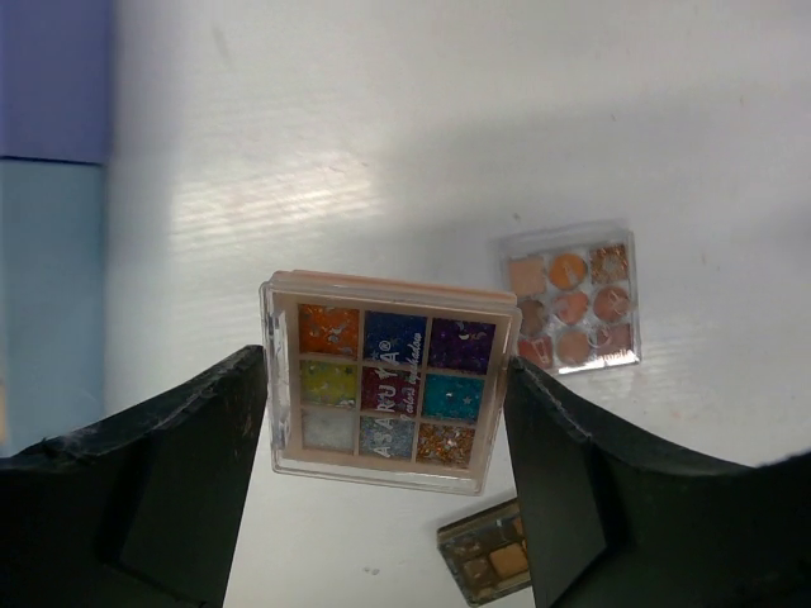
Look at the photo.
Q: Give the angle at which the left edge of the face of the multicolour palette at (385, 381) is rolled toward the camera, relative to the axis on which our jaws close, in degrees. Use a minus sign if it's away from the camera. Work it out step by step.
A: Normal (right, down, forward): [-0.11, 0.46, -0.88]
Line between the fingertips: [1.00, 0.01, -0.01]
Result: -6
